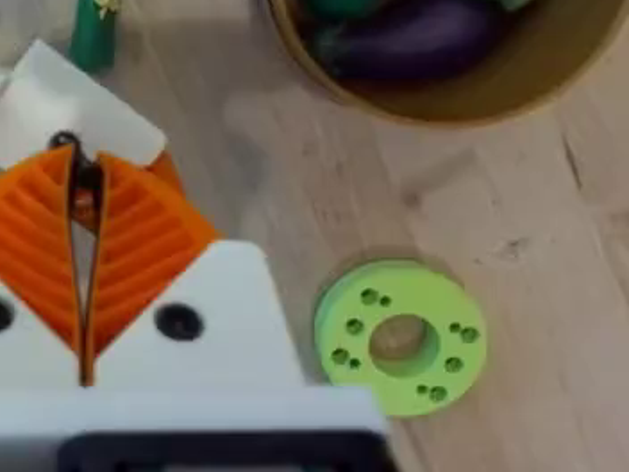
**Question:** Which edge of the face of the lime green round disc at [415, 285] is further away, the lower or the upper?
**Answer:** The lower edge

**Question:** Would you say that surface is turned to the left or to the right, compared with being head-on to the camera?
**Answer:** Right

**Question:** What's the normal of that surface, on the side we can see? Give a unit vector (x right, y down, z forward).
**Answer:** x=0.22, y=0.29, z=-0.93

